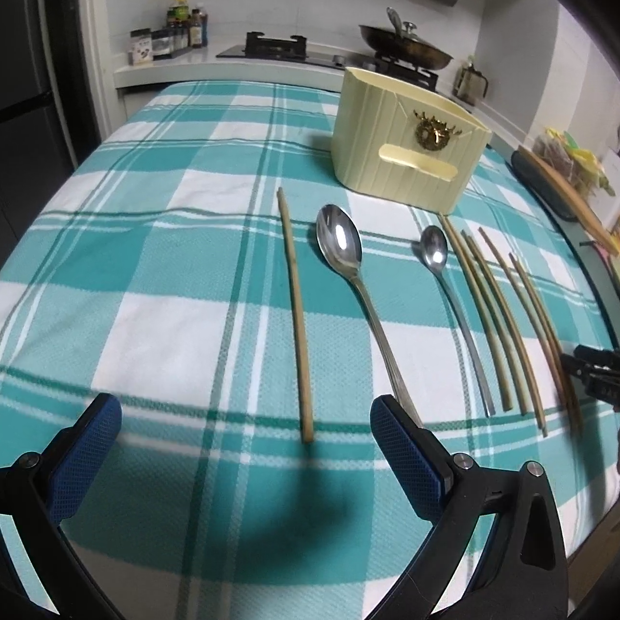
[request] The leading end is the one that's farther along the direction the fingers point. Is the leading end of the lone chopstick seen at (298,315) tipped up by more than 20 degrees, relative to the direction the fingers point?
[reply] Yes.
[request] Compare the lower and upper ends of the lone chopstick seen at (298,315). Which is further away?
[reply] The upper end.
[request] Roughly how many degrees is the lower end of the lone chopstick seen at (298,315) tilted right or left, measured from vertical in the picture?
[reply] 6 degrees right.
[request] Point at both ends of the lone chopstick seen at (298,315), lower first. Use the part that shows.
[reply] (308,443) and (281,187)
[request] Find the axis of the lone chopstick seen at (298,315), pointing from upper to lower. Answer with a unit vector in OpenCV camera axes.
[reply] (0.11, 0.83, -0.55)
